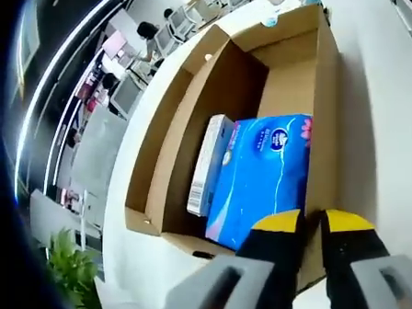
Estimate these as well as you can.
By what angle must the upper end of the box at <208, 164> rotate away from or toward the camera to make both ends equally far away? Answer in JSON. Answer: {"turn": "toward", "degrees": 13}
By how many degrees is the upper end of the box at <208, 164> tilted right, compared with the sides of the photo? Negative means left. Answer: 15
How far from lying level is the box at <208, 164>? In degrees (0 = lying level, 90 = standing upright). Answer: 1 degree
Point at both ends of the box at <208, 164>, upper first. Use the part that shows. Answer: <223, 115> and <196, 215>
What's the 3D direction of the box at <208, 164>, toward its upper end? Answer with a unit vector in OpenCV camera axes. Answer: (0.30, -0.92, 0.25)
